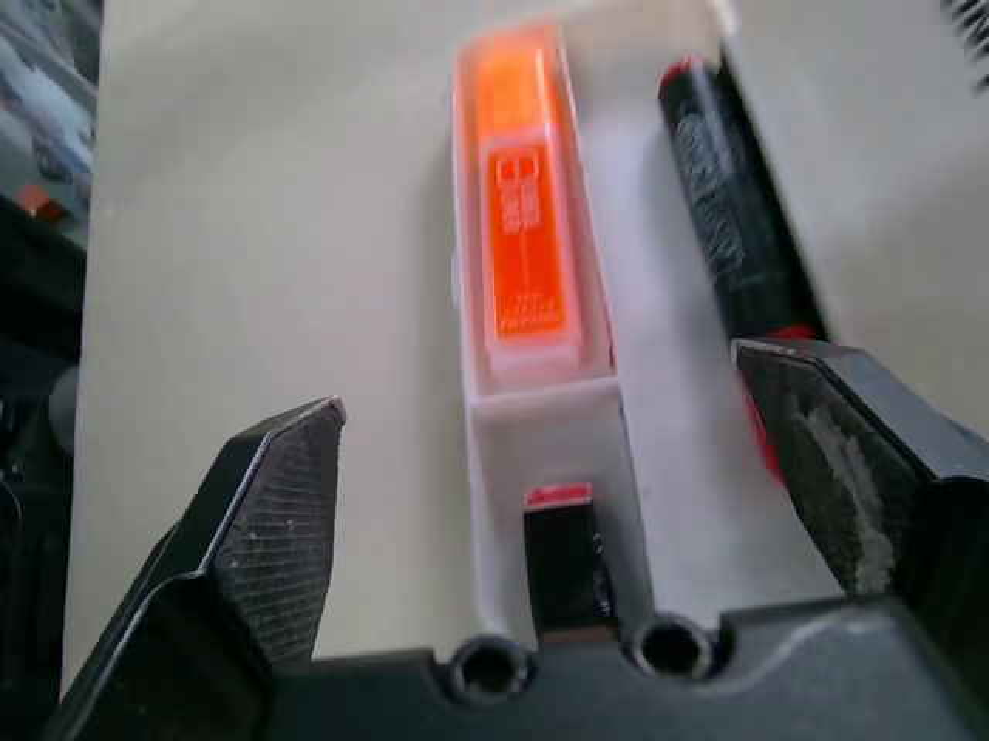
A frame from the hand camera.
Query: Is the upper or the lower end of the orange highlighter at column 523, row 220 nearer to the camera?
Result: lower
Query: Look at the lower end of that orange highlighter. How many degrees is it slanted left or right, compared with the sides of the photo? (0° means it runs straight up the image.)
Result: 5° right
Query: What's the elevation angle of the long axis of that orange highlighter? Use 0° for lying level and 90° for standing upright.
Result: 3°
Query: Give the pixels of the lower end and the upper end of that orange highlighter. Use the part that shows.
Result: column 536, row 380 and column 507, row 40
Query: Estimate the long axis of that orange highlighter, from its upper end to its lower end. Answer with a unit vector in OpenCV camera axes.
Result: (0.05, 0.93, -0.37)
